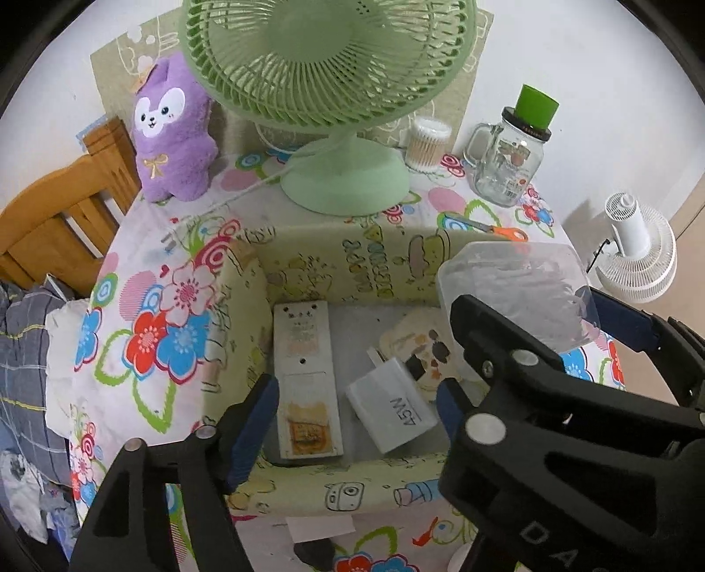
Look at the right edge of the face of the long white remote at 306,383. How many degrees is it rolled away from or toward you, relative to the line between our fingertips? away from me by 2 degrees
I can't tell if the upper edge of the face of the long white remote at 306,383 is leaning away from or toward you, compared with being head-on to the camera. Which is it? away from me
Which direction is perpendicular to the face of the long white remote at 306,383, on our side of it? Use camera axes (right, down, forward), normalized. x=0.04, y=-0.54, z=-0.84
